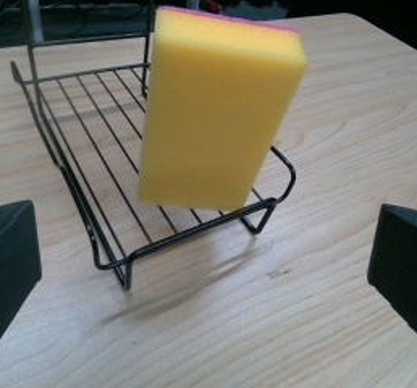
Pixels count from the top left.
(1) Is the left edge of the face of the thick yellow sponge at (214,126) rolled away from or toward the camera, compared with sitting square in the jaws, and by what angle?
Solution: toward the camera by 1°
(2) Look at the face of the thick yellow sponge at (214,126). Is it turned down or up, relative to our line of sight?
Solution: down
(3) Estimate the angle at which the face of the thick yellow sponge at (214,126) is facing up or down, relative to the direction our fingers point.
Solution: down by 30°
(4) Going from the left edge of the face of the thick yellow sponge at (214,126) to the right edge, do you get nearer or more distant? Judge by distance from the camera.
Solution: more distant
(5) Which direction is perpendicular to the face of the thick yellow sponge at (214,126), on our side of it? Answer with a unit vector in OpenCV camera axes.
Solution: [0.10, 0.73, -0.67]
